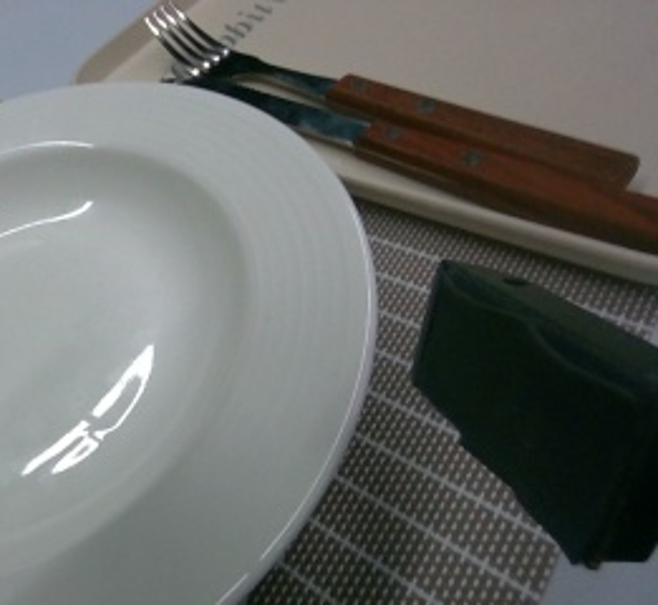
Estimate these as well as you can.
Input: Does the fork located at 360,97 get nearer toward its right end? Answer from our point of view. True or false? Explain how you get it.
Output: Ends: right 636,170; left 140,39
Axis, left to right (right, down, forward): x=0.77, y=0.48, z=-0.43
Result: True
